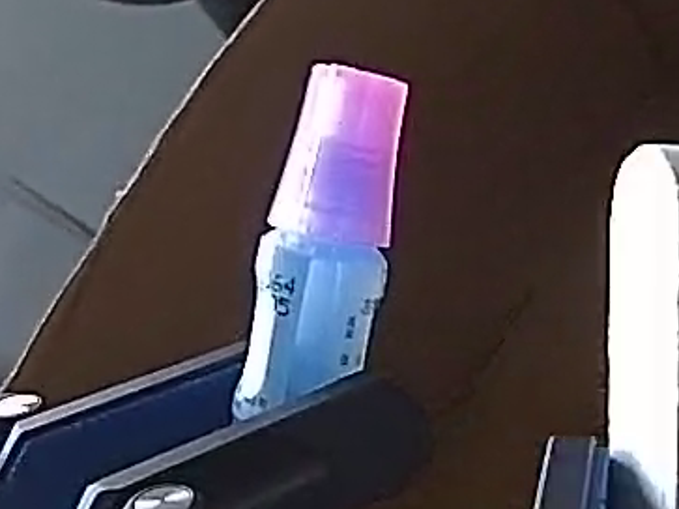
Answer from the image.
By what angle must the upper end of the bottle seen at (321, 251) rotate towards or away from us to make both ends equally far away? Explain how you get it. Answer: Ends: upper (365, 69); lower (283, 434)
Axis, lower to upper (right, down, forward): x=0.23, y=-0.97, z=0.03
Result: turn it 2° towards us
